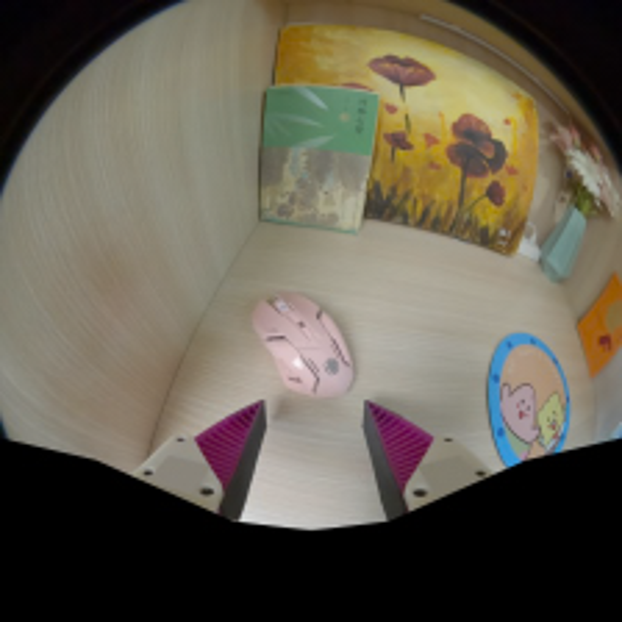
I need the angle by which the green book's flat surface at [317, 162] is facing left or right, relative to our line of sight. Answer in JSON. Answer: {"direction": "left", "degrees": 9}
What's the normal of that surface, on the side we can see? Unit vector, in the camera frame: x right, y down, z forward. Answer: (-0.19, 0.61, -0.77)
